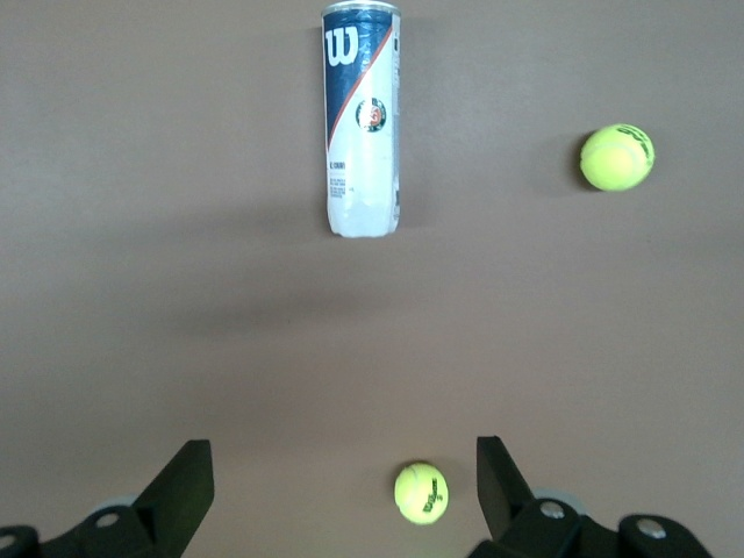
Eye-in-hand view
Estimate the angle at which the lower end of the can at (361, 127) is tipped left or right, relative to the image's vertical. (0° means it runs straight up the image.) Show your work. Ends: lower (364, 236); upper (357, 0)
Result: 2° right
